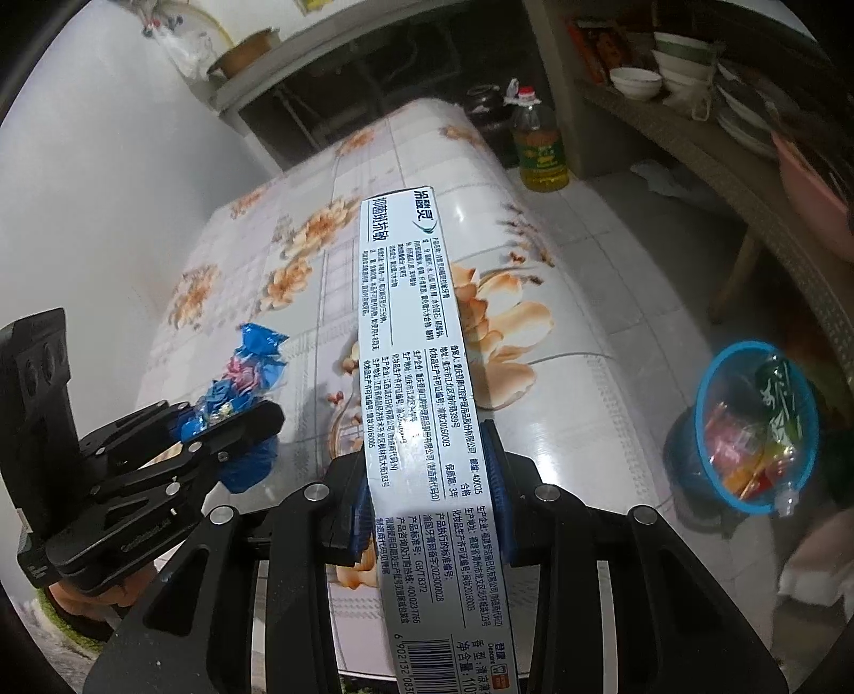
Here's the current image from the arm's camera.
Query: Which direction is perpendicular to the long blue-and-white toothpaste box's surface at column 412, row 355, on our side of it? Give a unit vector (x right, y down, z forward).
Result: [-0.13, -0.45, -0.88]
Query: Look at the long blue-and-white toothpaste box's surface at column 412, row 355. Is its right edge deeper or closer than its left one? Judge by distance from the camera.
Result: Closer.
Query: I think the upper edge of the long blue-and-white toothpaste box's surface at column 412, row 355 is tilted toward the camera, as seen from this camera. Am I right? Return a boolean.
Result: False
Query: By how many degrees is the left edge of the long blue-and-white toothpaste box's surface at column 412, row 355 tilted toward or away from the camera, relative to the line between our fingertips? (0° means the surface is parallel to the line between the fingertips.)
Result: Away by 6 degrees.
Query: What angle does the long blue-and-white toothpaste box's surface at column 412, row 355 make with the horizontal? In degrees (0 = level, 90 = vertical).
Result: 16 degrees.
